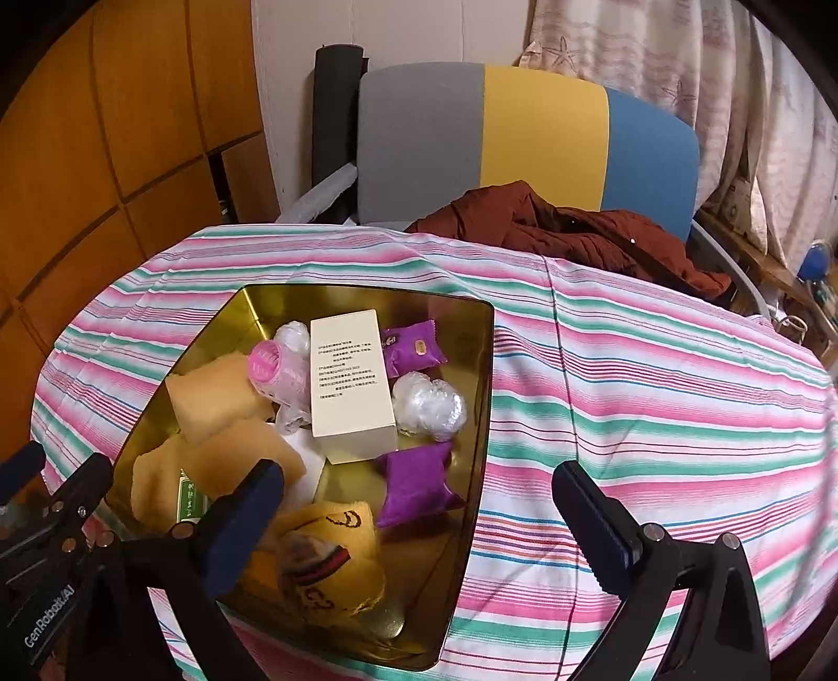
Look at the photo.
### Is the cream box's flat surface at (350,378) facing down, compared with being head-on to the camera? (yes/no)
no

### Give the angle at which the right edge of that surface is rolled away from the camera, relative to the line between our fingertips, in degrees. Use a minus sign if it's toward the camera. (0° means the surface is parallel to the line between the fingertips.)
1

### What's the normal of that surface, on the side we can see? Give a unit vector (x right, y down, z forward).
[0.02, -0.63, -0.78]

